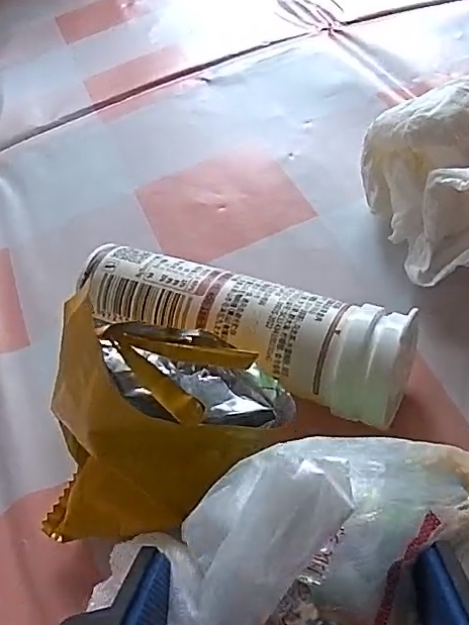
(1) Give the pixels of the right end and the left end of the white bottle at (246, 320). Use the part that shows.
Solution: (410, 378) and (82, 265)
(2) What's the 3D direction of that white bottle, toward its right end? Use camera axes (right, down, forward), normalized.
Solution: [0.86, 0.30, -0.41]
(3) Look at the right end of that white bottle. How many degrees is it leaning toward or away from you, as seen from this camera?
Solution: 25° toward
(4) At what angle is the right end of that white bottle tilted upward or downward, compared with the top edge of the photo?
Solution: 19° down
